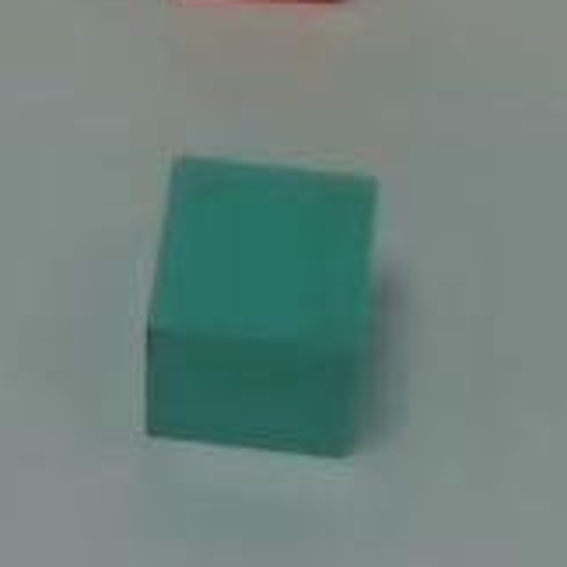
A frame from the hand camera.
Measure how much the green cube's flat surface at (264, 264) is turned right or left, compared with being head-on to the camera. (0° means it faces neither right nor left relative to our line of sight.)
4 deg right.
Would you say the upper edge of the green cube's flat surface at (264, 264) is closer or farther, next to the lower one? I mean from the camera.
Farther.
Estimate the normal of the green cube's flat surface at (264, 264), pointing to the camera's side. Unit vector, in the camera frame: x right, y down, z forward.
[0.07, -0.55, -0.83]
